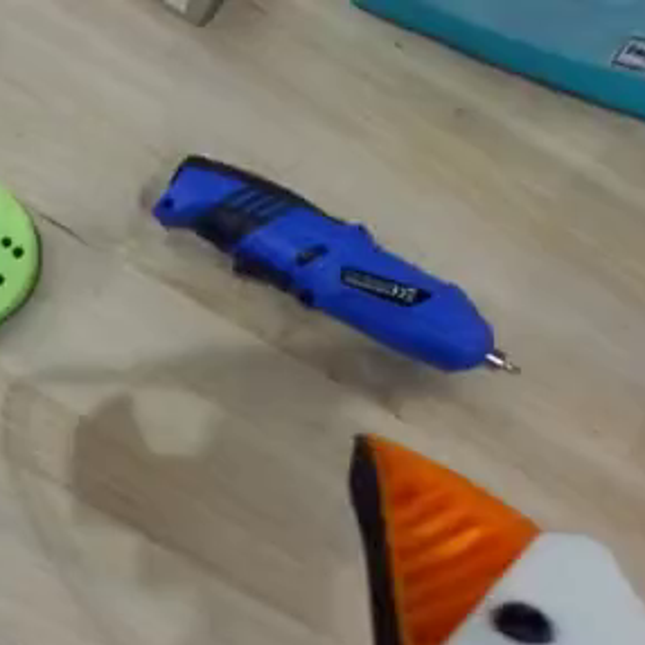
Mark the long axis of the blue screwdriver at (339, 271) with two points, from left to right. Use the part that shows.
(174, 172) and (513, 376)

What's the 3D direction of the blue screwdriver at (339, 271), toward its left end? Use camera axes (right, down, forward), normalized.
(-0.84, -0.53, -0.12)

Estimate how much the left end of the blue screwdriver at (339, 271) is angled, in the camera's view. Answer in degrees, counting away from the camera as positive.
-6

